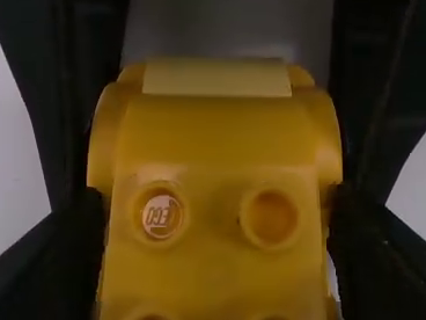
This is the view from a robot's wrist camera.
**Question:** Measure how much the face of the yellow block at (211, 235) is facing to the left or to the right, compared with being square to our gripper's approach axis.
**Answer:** 1 degree right.

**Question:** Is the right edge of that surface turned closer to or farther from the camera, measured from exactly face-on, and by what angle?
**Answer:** 0 degrees.

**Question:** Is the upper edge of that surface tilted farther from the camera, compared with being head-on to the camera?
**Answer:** No.

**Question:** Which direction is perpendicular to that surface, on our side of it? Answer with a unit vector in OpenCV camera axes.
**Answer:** [0.01, 0.08, -1.00]

